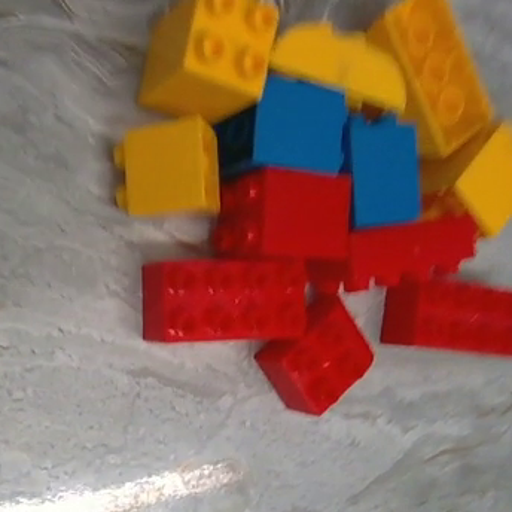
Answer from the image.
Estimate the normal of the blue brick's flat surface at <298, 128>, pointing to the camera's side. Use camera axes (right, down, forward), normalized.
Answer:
x=0.58, y=-0.07, z=-0.81
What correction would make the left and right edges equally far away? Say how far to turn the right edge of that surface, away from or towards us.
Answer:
turn it towards us by 39°
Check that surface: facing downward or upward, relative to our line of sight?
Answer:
up
